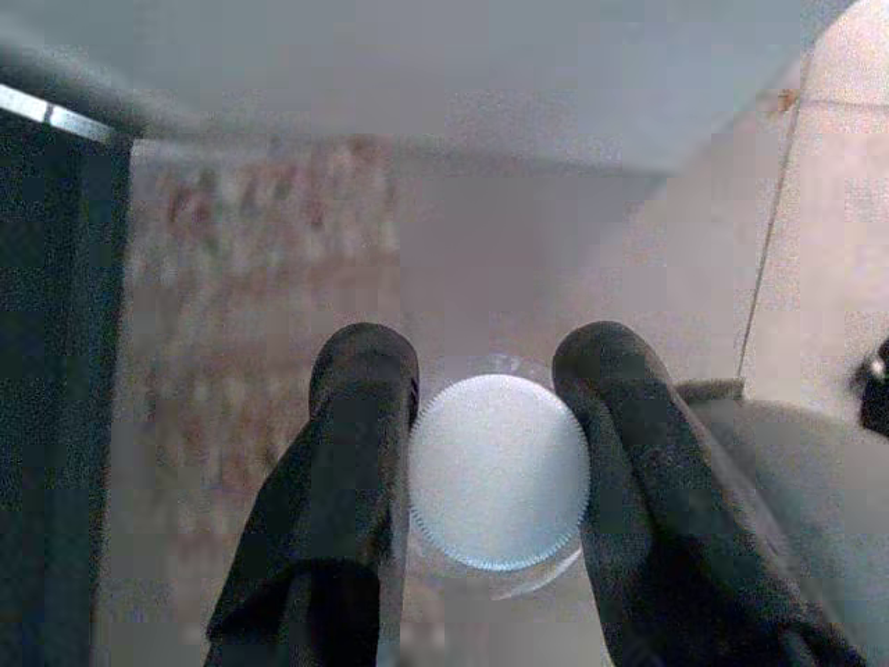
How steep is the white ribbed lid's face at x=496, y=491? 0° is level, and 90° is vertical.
21 degrees
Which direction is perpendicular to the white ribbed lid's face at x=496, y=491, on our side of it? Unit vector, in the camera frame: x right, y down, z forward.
(-0.08, -0.24, -0.97)
